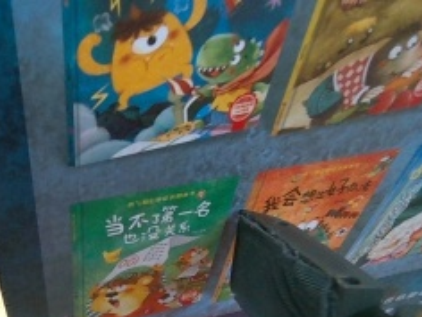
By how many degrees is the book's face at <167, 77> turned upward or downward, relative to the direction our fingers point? 19° down
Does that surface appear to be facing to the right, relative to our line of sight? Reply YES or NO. YES
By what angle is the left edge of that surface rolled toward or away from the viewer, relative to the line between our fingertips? 12° toward
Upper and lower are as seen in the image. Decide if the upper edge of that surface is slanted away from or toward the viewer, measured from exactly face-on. Toward
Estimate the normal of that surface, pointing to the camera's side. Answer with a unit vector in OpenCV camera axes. (0.47, 0.49, -0.73)
